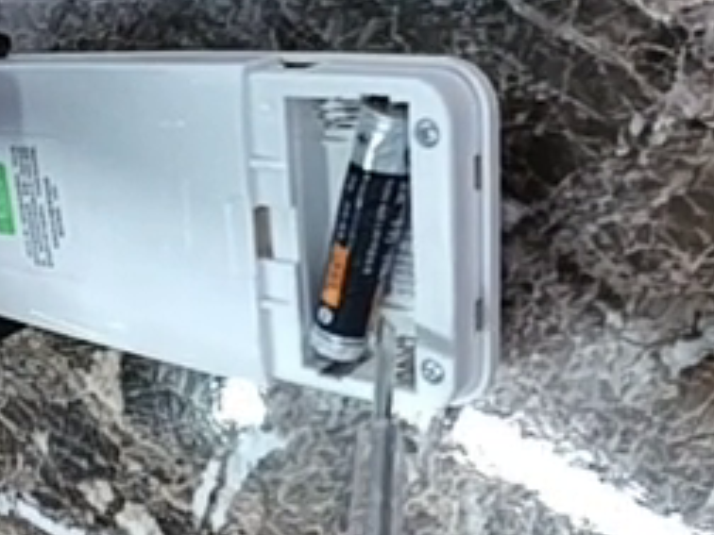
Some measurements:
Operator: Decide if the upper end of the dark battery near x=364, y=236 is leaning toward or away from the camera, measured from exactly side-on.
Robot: Toward the camera
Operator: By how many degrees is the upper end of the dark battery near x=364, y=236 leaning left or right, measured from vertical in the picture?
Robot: Right by 13°
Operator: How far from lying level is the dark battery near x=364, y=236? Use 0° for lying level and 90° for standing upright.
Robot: 2°
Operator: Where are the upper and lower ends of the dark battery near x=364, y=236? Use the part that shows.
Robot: x=394, y=104 and x=334, y=368
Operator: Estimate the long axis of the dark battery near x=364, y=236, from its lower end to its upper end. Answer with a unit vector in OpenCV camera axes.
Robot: [0.21, -0.93, -0.29]
